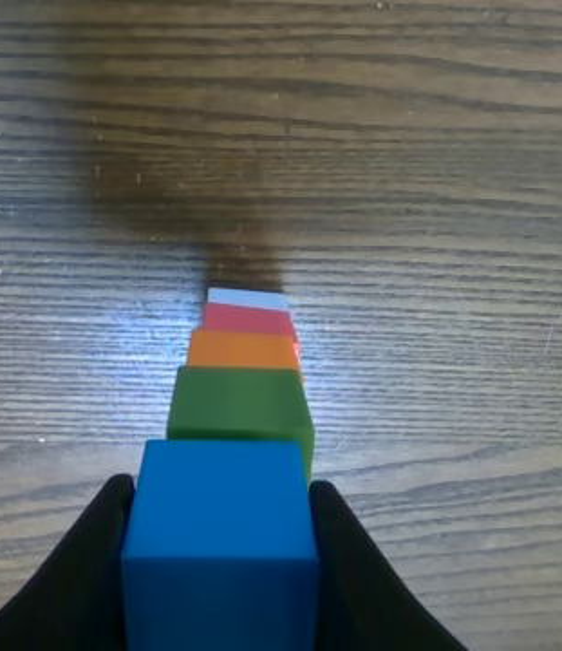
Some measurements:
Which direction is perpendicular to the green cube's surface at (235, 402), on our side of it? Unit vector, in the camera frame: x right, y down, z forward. (0.04, -0.92, -0.40)
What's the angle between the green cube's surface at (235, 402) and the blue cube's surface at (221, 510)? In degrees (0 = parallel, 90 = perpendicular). 1°
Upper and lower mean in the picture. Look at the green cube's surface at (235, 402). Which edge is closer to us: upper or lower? the lower edge
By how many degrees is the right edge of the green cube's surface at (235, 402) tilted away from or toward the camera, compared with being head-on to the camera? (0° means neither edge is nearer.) away from the camera by 1°
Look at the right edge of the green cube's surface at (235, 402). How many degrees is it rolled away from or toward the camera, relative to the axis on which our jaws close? toward the camera by 1°
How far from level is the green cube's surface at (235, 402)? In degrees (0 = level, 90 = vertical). 85°
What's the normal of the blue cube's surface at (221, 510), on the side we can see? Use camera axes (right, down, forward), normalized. (0.06, -0.91, -0.41)
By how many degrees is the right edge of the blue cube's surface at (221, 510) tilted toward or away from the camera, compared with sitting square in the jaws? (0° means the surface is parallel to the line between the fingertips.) 0°
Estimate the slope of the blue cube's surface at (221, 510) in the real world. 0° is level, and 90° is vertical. 84°
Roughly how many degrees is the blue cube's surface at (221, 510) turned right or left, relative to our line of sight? right by 2°
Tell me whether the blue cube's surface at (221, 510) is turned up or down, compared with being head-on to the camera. up
